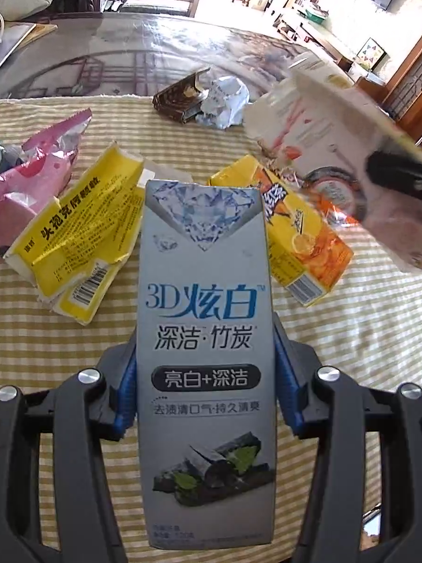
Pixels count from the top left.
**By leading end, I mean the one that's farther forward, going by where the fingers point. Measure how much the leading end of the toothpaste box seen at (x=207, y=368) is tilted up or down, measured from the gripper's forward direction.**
up by 54°

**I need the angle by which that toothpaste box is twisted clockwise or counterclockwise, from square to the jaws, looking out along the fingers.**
0°

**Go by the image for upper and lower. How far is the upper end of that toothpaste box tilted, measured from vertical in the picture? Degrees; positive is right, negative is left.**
0

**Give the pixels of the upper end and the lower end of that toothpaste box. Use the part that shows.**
(x=207, y=179) and (x=208, y=550)

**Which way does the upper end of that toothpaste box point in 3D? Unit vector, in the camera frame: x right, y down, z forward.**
(0.00, -0.97, 0.24)

